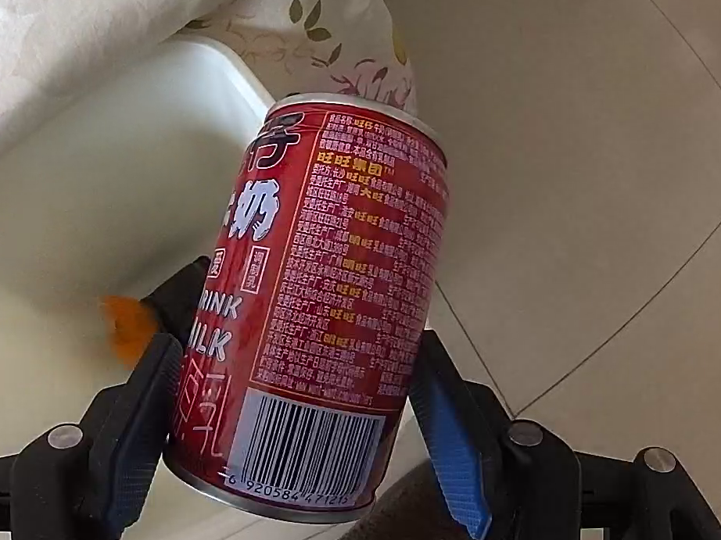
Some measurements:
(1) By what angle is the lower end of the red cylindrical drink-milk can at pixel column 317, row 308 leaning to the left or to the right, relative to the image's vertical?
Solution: 13° left
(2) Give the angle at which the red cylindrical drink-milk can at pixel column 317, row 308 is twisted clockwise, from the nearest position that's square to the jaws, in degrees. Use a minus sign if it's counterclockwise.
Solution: 14
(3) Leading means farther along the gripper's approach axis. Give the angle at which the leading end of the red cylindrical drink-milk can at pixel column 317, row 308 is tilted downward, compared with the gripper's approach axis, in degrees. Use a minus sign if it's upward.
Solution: -61
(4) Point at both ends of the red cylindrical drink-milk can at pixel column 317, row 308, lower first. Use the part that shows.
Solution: column 267, row 517 and column 361, row 97
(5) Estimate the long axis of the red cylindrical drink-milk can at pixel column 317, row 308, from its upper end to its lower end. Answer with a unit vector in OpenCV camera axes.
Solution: (-0.19, 0.97, -0.17)
